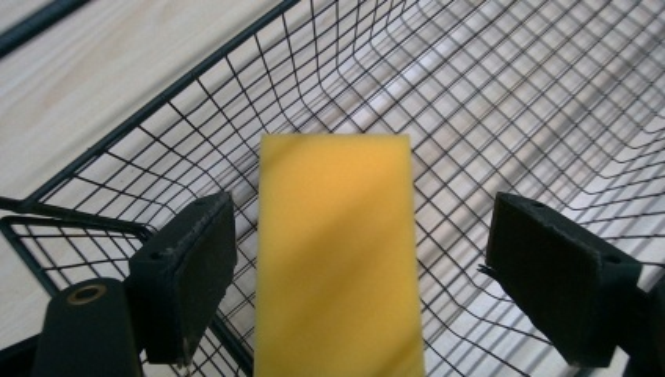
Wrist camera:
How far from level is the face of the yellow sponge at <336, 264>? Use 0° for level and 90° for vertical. 2 deg
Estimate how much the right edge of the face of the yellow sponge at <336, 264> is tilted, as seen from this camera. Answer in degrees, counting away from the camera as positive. 2
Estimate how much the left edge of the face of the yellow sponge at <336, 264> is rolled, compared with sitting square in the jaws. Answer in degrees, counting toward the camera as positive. 1
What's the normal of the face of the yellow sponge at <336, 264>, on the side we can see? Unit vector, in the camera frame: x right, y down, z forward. x=0.02, y=-0.22, z=-0.98
